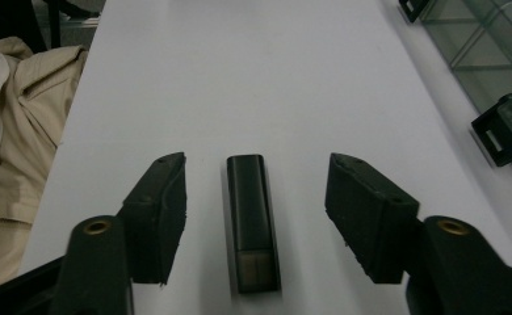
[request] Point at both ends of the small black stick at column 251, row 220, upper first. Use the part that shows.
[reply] column 245, row 154 and column 258, row 292
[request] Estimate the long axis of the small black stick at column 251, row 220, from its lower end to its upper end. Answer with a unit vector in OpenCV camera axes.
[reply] [-0.10, -0.87, 0.48]
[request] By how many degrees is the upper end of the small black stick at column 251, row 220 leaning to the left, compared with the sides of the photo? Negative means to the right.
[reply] 5
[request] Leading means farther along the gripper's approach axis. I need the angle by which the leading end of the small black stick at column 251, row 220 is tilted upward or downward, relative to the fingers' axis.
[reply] Upward by 42 degrees
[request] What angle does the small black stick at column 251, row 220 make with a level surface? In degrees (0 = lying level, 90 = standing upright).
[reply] 1 degree
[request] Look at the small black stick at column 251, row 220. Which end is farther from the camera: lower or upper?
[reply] The upper end
